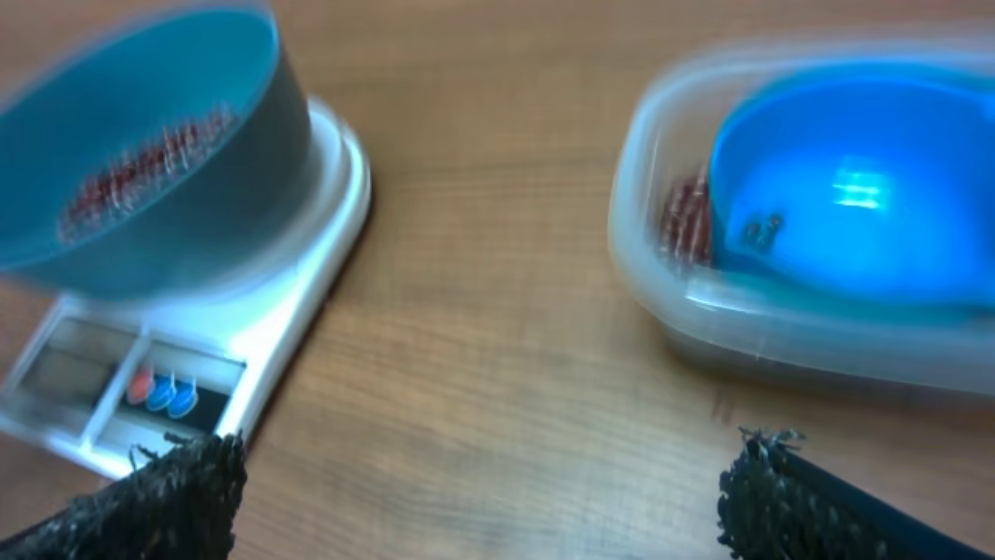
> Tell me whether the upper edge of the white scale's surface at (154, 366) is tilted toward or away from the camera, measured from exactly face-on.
Away from the camera
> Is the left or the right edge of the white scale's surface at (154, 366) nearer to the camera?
The right edge
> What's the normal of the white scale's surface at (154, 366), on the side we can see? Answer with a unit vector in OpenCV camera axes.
(-0.24, -0.45, -0.86)
